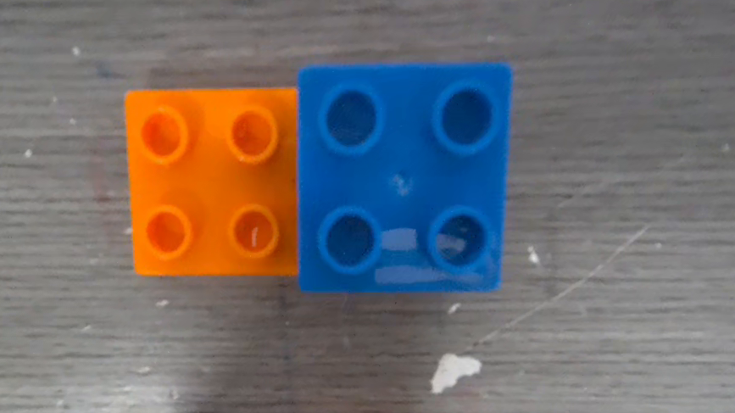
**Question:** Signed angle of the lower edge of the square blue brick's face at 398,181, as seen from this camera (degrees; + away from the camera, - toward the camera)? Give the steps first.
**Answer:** Normal (right, down, forward): [0.09, 0.04, -1.00]
Result: 0

